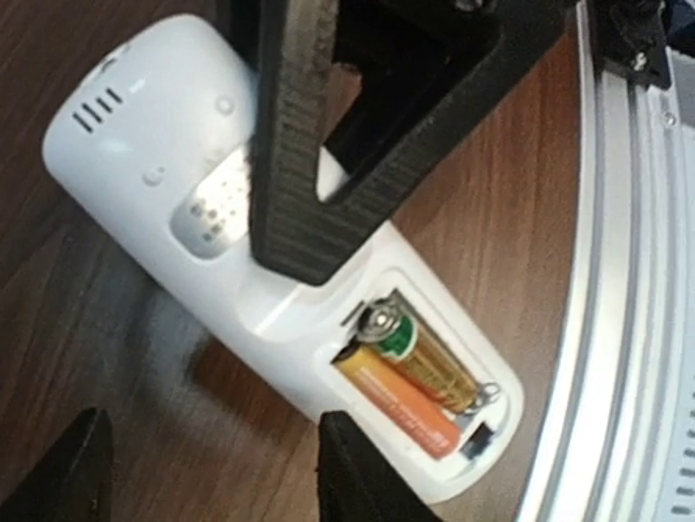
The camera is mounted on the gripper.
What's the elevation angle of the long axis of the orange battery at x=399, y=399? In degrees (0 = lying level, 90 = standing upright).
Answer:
27 degrees
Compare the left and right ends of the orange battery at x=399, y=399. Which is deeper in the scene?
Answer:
right
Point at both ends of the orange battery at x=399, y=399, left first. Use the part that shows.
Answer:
x=343, y=350 and x=455, y=448
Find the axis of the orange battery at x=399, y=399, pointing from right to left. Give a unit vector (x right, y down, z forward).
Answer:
x=-0.66, y=-0.64, z=-0.39
